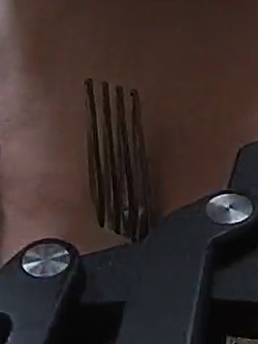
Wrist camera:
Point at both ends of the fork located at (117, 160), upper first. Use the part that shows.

(108, 77) and (130, 241)

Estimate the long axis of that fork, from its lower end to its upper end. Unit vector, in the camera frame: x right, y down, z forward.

[-0.11, -0.98, -0.17]

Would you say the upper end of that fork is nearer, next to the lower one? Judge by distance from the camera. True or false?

true

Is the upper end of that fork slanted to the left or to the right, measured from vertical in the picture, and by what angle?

to the left by 8 degrees

